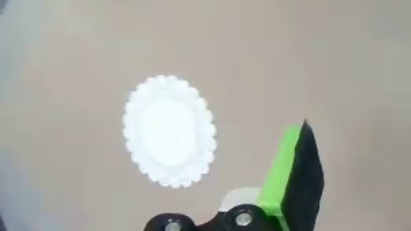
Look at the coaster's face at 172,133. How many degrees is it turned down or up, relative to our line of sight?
down by 6°
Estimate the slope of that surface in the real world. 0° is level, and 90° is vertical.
0°
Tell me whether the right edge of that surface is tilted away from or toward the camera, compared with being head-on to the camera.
toward the camera
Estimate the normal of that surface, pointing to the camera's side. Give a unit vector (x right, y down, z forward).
(-0.47, 0.05, -0.88)
